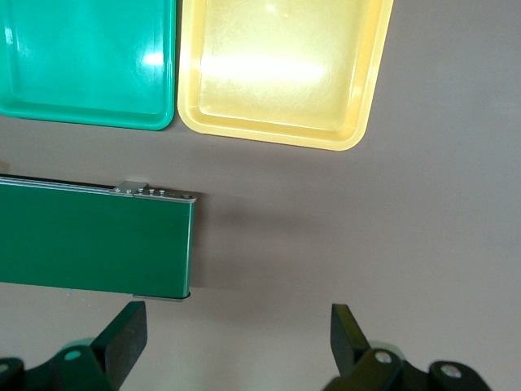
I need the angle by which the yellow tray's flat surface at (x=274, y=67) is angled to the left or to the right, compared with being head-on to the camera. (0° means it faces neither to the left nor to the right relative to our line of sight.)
3 degrees to the right
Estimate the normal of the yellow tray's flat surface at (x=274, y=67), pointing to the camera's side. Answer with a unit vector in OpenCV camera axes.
[0.02, 0.28, -0.96]
